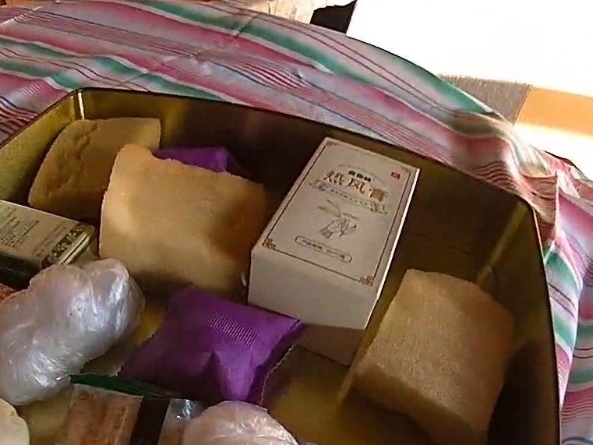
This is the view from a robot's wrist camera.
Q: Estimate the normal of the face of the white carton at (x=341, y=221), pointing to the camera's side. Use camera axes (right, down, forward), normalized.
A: (0.15, -0.73, -0.67)
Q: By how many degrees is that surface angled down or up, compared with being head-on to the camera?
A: up by 48°
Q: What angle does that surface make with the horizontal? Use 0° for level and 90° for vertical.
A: 1°
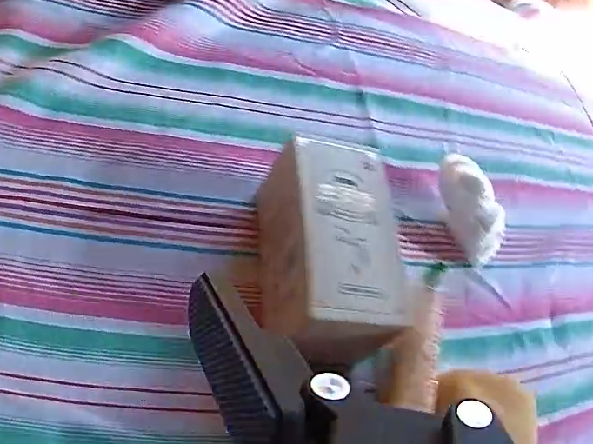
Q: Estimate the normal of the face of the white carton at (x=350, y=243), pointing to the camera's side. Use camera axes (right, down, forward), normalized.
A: (0.41, -0.53, -0.75)
